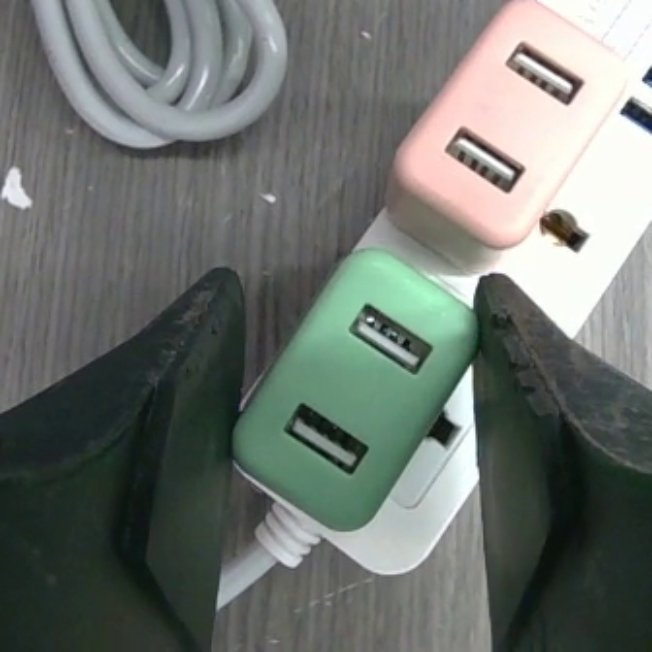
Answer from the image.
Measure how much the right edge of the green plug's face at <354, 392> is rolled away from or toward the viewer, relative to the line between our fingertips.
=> 0 degrees
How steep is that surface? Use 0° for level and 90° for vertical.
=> 3 degrees
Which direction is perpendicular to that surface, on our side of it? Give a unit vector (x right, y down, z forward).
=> [-0.05, 0.01, -1.00]
